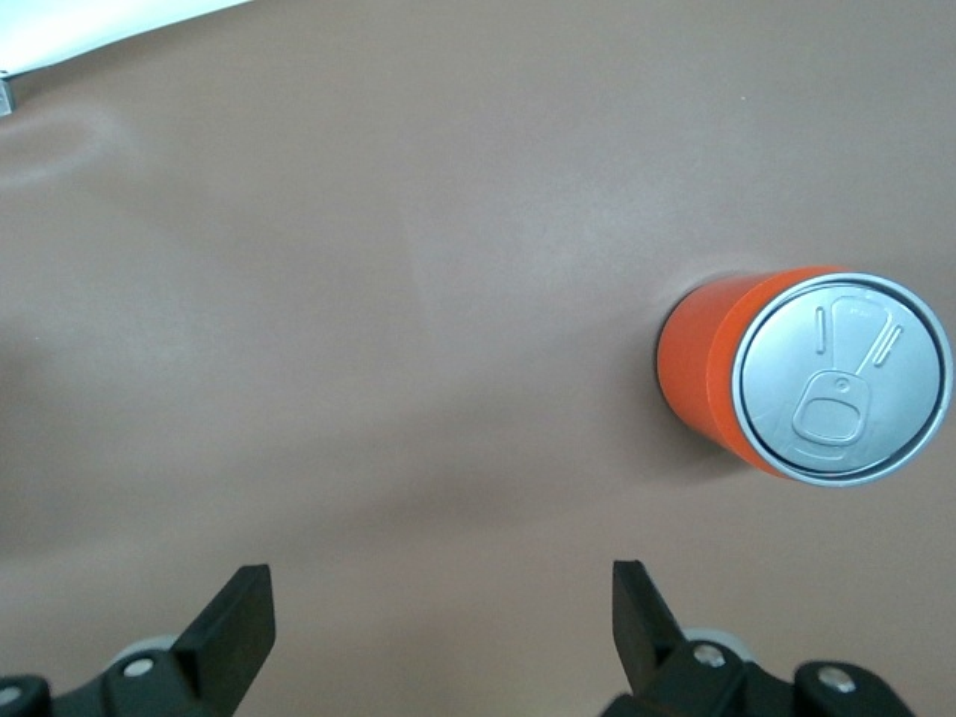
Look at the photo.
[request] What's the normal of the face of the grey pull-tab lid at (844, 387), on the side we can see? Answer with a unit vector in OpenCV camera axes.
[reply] (-0.06, 0.10, -0.99)
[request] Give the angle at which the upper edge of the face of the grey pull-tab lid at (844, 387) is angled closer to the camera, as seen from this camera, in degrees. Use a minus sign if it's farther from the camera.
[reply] 10
